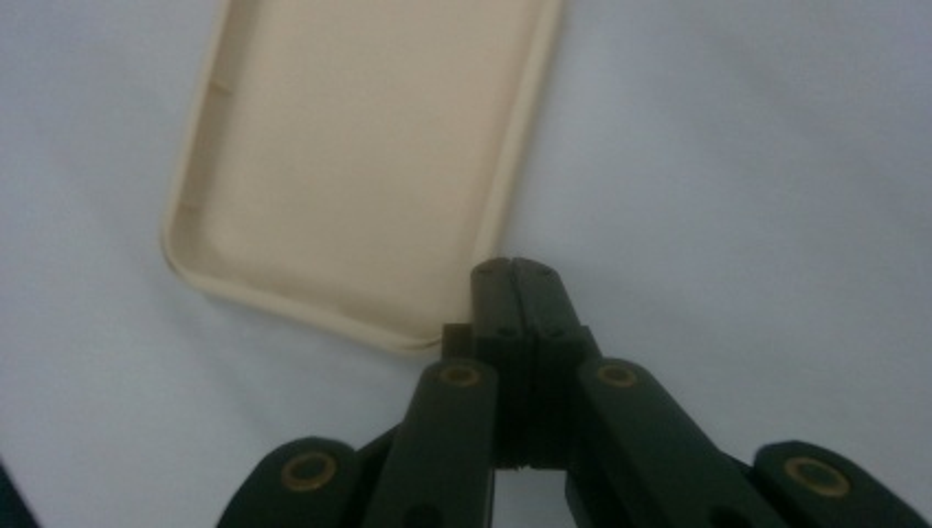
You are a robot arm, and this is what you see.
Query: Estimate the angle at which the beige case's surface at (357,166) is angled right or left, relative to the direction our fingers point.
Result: 12 deg left
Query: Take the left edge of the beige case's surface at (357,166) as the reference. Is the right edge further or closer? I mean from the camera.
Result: closer
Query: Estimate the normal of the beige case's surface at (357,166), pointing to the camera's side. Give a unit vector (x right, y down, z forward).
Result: (-0.18, -0.04, -0.98)
